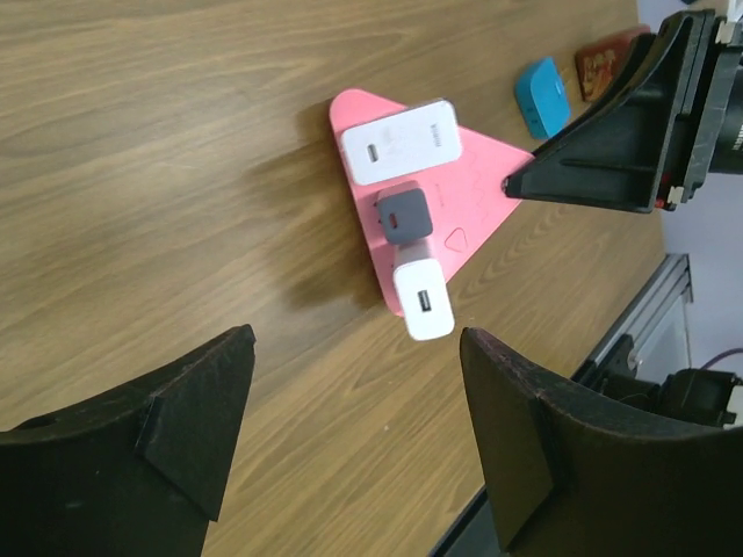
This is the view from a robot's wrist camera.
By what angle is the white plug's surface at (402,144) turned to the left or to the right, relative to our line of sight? 2° left
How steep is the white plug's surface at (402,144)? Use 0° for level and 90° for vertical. 47°
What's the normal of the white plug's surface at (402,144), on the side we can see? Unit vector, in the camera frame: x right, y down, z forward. (-0.10, 0.36, -0.93)
